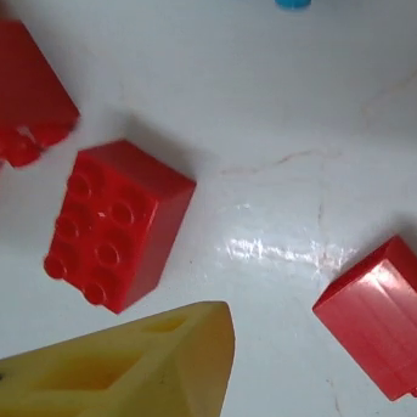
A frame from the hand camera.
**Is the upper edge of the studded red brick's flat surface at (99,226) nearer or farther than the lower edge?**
nearer

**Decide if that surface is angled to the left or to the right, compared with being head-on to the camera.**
left

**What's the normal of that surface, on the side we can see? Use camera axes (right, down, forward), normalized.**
(-0.55, 0.31, -0.78)

